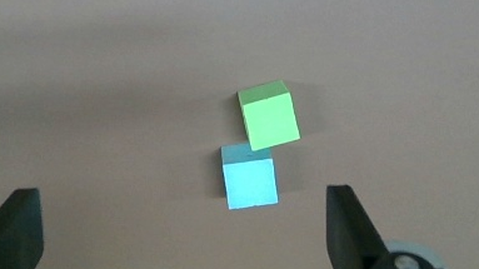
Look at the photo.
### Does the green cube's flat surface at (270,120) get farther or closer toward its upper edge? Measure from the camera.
closer

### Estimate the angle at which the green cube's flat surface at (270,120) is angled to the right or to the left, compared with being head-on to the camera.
to the right by 7 deg

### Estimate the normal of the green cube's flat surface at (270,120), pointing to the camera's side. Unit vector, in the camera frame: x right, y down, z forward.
x=0.06, y=0.36, z=-0.93

